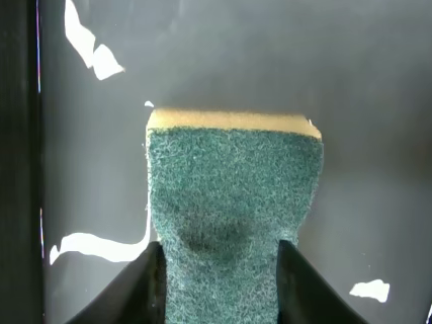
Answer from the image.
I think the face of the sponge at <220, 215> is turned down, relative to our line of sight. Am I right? yes
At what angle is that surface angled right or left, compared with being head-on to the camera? 1 degree right
